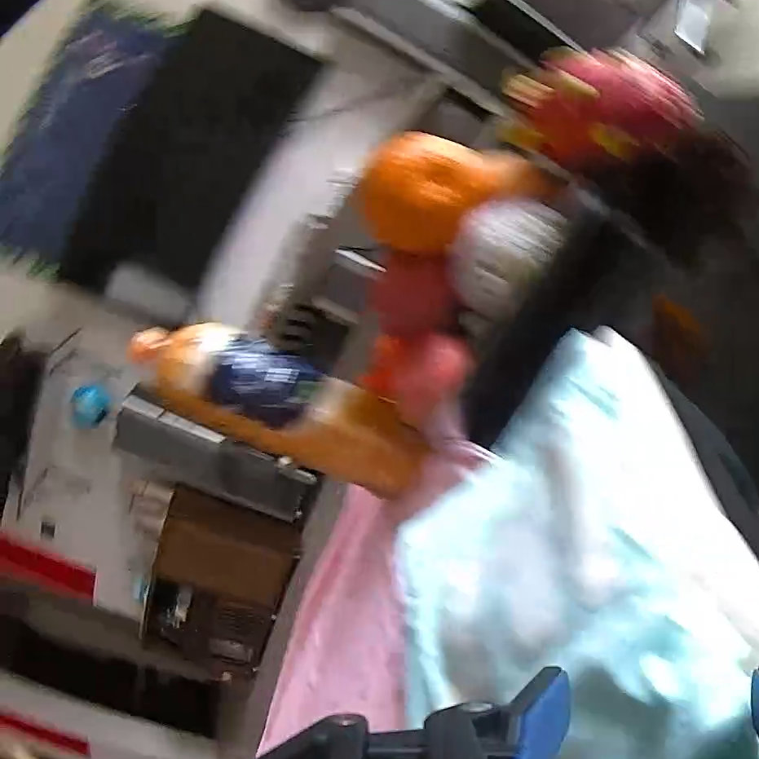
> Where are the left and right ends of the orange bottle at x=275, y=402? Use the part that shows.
x=132, y=340 and x=423, y=465
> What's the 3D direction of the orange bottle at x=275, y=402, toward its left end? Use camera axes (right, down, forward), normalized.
(-0.90, -0.42, -0.14)
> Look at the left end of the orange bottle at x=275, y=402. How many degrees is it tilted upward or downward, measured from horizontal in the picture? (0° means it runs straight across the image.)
23° up
